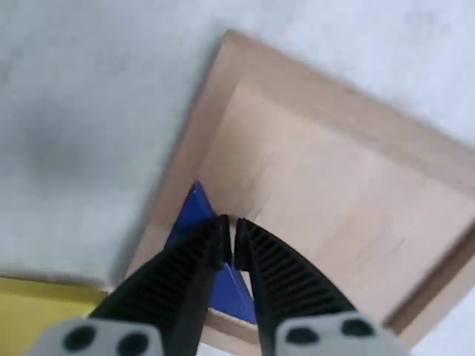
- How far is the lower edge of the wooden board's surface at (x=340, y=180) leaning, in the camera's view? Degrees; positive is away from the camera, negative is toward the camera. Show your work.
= Normal (right, down, forward): [-0.06, 0.39, -0.92]
Result: 24
